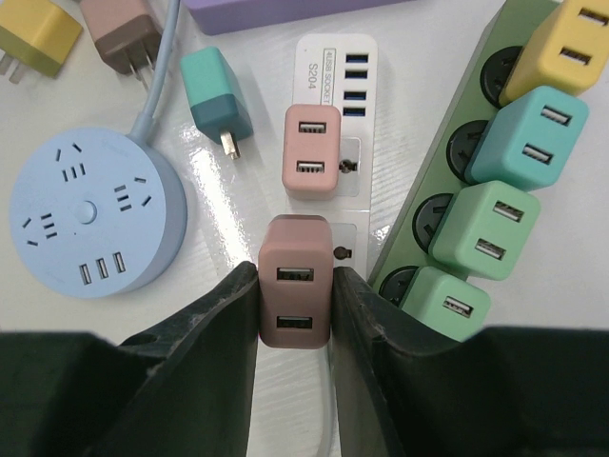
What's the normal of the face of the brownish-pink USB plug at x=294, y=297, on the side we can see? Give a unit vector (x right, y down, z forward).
(0.01, 0.22, -0.98)
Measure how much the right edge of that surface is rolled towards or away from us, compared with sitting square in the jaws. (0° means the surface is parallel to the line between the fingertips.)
0 degrees
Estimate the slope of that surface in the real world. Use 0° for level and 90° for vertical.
15 degrees
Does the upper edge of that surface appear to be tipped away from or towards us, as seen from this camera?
towards
